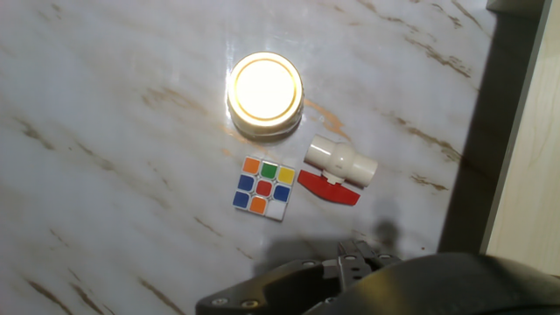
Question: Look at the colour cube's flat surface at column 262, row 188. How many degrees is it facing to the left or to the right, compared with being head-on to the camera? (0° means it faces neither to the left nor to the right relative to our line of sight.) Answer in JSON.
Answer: {"direction": "left", "degrees": 3}

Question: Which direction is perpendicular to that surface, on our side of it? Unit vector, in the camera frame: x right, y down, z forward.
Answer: x=-0.01, y=0.00, z=-1.00

